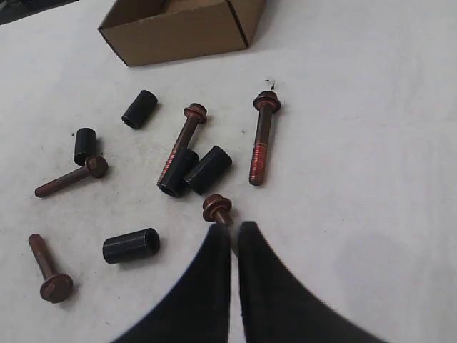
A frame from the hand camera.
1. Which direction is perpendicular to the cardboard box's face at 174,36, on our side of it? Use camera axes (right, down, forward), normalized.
x=-0.21, y=0.86, z=-0.46
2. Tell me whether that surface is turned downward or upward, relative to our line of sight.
downward
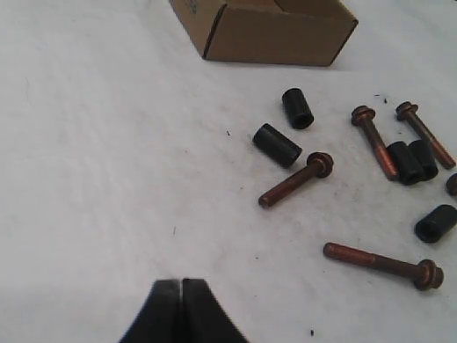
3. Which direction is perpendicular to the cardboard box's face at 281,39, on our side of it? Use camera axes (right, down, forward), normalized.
x=0.39, y=0.75, z=-0.53
